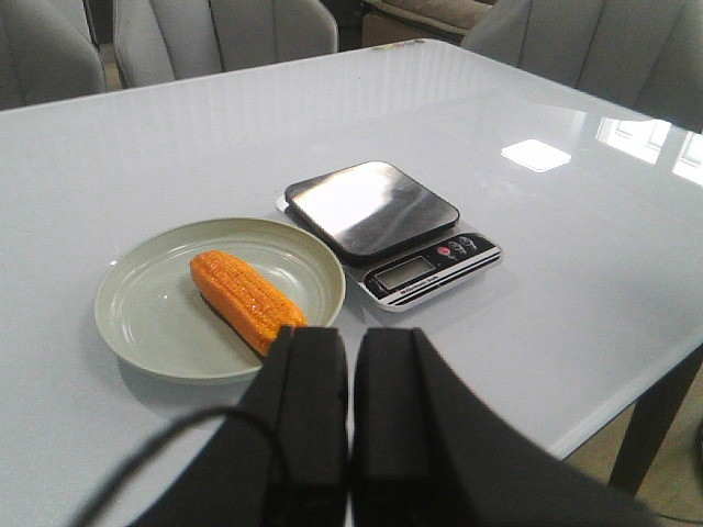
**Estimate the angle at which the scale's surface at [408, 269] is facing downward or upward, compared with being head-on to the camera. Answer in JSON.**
{"direction": "up", "degrees": 47}

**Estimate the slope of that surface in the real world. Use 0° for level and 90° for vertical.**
6°

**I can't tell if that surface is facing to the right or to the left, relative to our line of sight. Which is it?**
right

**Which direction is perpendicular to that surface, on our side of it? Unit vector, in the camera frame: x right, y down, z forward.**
[0.11, -0.73, -0.68]

